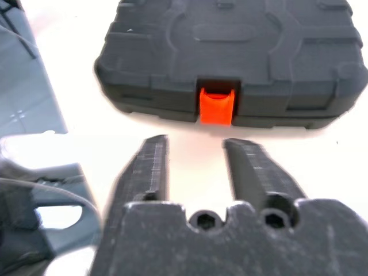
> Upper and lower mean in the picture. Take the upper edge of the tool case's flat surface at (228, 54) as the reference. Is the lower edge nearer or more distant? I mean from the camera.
nearer
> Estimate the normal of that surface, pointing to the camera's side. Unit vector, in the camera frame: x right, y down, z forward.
(-0.09, -0.43, -0.90)
